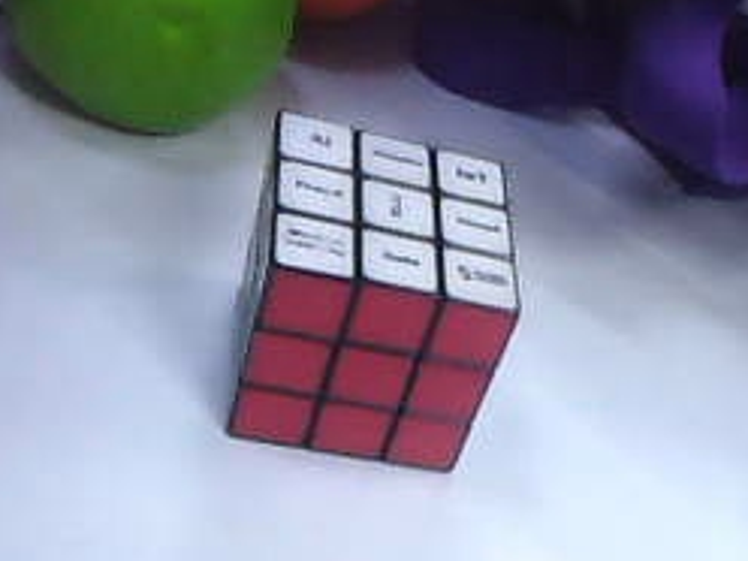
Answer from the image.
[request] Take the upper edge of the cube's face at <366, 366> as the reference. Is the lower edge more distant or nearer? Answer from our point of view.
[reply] More distant
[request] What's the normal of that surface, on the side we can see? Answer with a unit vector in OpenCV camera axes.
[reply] x=-0.01, y=0.68, z=-0.73
